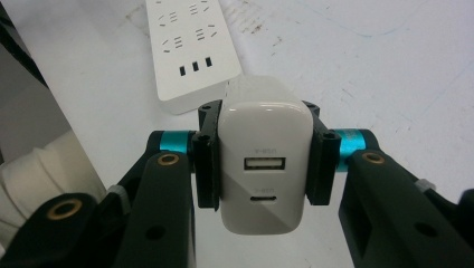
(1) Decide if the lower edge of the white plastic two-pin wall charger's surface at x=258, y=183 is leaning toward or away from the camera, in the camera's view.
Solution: away
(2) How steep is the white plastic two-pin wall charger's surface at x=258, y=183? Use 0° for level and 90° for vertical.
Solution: 46°
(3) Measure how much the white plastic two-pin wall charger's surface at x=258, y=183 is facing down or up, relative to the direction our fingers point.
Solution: 4° down
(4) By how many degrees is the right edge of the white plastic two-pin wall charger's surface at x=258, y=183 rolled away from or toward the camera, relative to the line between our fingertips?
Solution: 1° toward
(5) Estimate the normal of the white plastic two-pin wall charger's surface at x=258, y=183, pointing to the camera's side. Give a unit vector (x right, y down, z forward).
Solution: x=-0.02, y=0.37, z=-0.93
